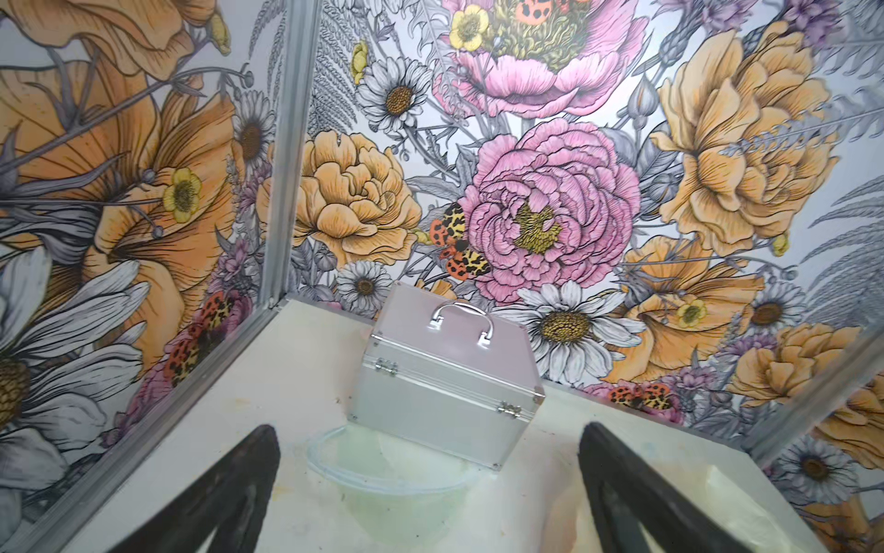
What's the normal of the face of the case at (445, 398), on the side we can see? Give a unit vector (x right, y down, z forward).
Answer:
(-0.08, 0.43, -0.90)
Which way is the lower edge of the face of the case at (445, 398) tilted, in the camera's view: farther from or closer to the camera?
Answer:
Farther.
